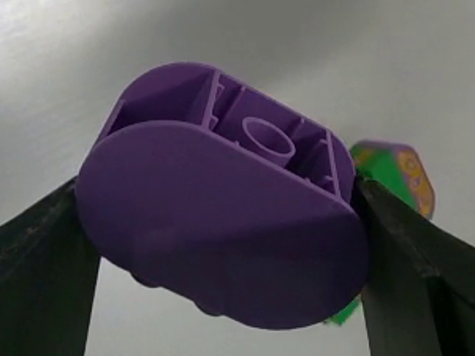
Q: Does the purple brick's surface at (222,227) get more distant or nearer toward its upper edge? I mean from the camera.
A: Nearer.
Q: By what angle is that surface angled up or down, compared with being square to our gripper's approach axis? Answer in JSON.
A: {"direction": "up", "degrees": 24}
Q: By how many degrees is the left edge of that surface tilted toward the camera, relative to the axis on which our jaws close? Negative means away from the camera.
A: -1
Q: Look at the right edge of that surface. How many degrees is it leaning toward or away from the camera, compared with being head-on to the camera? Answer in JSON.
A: {"direction": "toward", "degrees": 5}
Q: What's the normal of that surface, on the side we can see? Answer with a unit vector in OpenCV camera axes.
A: (-0.04, 0.52, -0.85)
